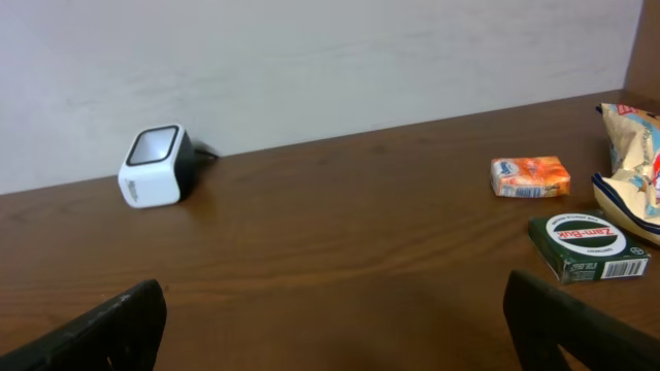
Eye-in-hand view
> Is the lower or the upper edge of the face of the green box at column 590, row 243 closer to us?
The lower edge.
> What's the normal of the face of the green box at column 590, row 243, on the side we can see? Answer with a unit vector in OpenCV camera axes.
[-0.16, -0.84, -0.52]
